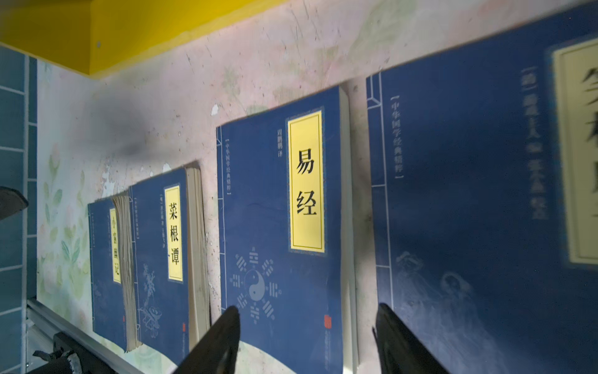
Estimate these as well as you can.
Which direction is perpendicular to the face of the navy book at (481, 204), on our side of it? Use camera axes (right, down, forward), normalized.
(-0.52, -0.03, -0.85)
